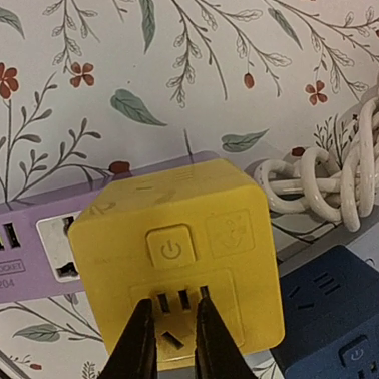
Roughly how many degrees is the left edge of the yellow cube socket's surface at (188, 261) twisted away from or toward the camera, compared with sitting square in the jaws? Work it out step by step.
Normal (right, down, forward): [0.06, 0.20, -0.98]
Line between the fingertips: [1.00, -0.03, 0.05]
Result: 0°.
